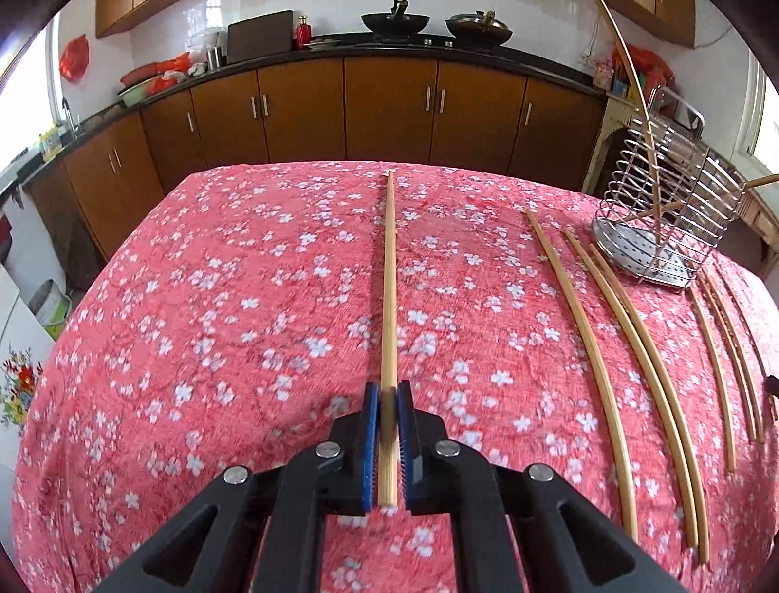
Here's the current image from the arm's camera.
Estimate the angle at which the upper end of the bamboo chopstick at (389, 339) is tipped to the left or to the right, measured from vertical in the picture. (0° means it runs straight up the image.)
0°.
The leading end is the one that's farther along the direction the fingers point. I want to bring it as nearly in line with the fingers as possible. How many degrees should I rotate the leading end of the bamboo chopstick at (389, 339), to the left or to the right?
Turn it to the left by 1°.
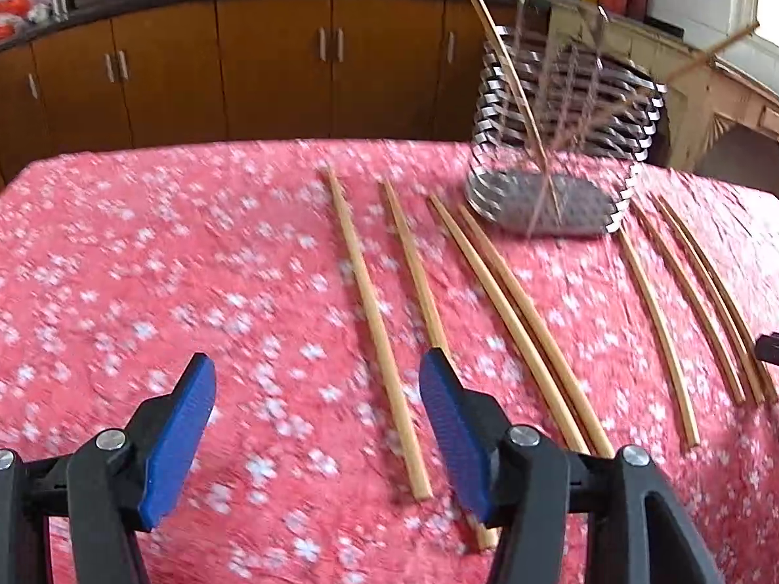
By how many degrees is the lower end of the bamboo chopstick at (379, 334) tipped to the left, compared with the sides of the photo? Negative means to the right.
-16
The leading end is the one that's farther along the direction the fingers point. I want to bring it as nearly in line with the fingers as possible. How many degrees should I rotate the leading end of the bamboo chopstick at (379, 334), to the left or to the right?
Turn it to the right by 7°.
